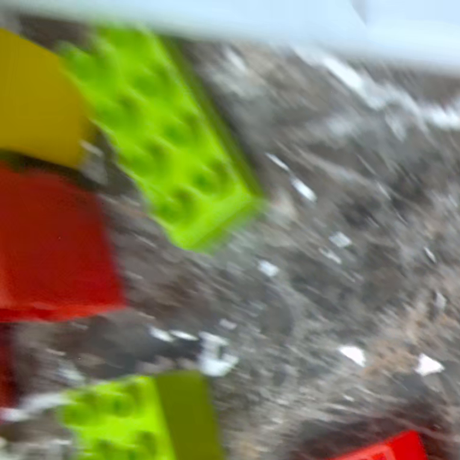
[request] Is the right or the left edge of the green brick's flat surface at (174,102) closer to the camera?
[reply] Right.
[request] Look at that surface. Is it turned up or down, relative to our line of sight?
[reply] Up.
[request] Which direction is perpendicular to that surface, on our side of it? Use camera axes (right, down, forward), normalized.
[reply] x=-0.66, y=-0.14, z=-0.74
